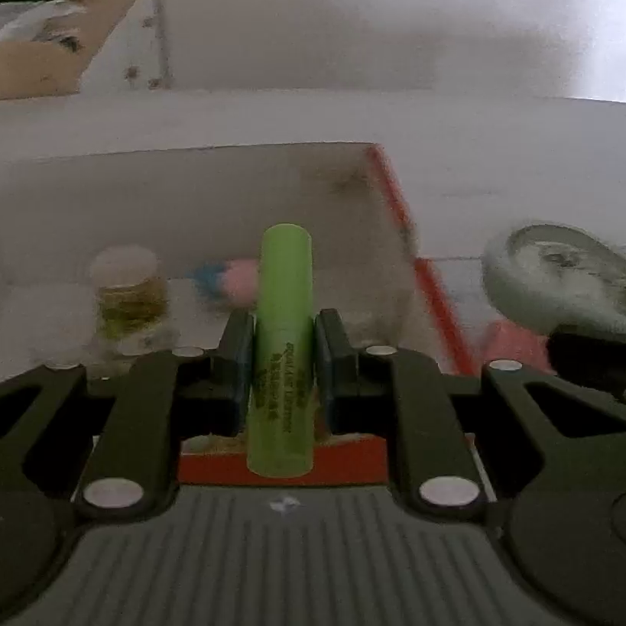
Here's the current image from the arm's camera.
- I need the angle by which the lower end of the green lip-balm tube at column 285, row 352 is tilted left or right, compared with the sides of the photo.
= 1 deg left.
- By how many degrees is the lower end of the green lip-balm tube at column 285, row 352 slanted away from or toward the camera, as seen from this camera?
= 39 deg toward the camera.
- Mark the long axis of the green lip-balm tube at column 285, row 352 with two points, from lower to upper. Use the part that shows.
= column 281, row 479 and column 287, row 224
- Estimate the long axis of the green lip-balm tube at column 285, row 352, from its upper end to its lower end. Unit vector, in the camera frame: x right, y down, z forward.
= x=0.02, y=0.76, z=-0.65
